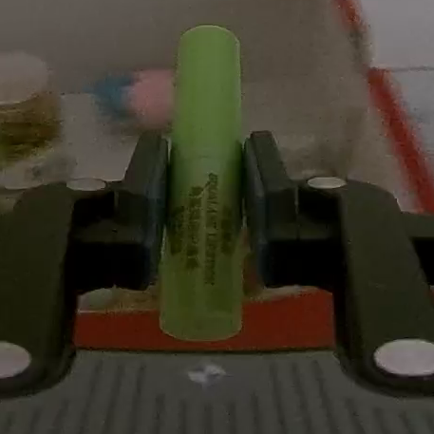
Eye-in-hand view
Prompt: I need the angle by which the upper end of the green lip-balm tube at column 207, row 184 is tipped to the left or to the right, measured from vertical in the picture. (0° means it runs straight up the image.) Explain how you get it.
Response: Ends: upper column 210, row 25; lower column 203, row 342
Result: 1° right

